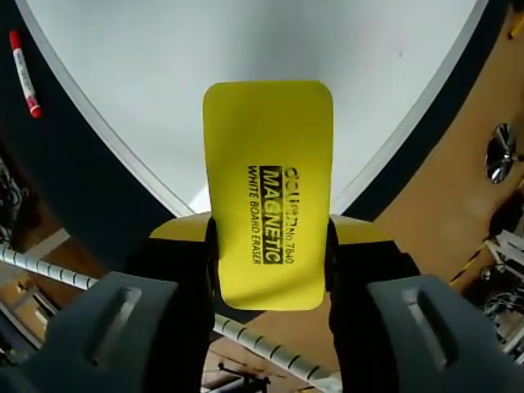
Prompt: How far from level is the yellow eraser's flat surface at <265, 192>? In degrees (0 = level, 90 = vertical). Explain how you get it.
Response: Normal (right, down, forward): (-0.08, 0.34, -0.94)
Up: (0.02, 0.35, -0.94)
Result: 6 deg

